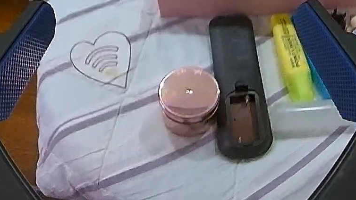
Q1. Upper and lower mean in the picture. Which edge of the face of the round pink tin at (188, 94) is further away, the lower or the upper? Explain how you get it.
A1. Normal (right, down, forward): (-0.03, -0.34, -0.94)
Result: Upper

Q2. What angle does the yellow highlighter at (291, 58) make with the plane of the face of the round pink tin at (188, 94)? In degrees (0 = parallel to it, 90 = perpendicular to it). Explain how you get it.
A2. Ends: upper (278, 13); lower (304, 103)
Axis, lower to upper (right, down, forward): (-0.02, -0.94, 0.35)
Other normal: (-0.03, -0.34, -0.94)
Result: 1°

